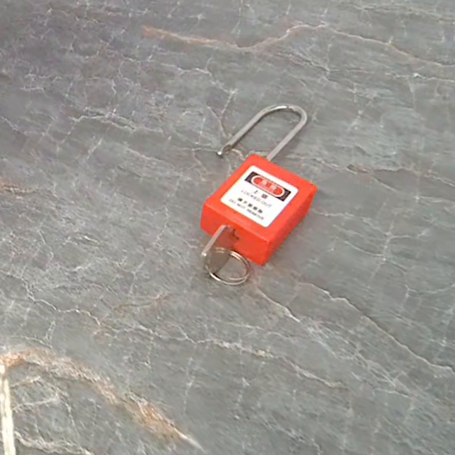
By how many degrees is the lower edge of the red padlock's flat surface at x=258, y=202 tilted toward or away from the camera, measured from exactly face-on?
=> Toward the camera by 41°
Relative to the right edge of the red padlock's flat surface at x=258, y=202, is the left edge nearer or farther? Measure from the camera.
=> Nearer
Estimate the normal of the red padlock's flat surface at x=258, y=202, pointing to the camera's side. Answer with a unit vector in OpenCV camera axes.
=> (0.13, -0.62, -0.77)
